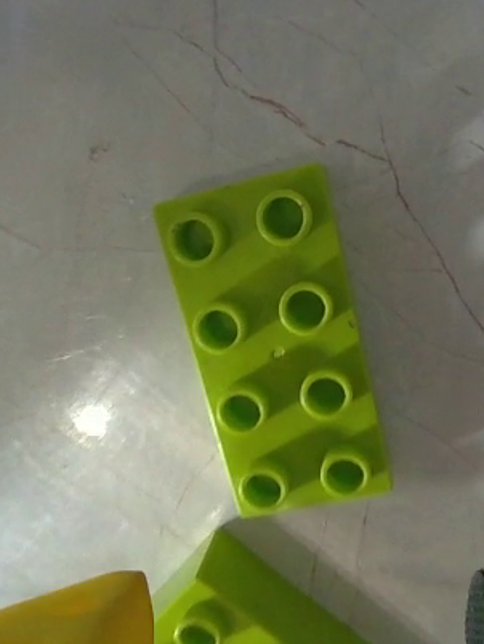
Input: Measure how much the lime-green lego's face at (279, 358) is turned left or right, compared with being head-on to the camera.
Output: 6° left
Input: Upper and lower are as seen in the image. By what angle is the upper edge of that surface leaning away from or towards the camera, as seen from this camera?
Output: 15° towards
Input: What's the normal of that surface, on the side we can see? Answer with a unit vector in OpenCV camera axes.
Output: x=-0.16, y=0.21, z=-0.96
